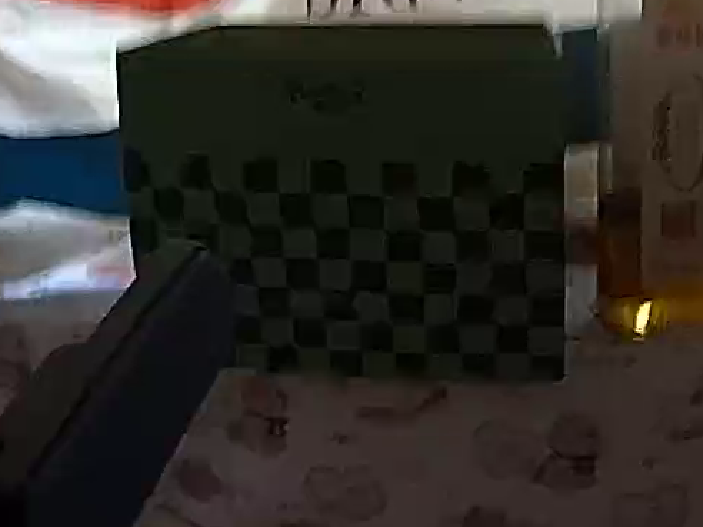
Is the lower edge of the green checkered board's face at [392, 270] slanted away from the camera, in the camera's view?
yep
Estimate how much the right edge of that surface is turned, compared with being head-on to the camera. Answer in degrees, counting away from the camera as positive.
-8
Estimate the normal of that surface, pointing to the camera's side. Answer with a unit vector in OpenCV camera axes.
(-0.17, 0.37, -0.91)
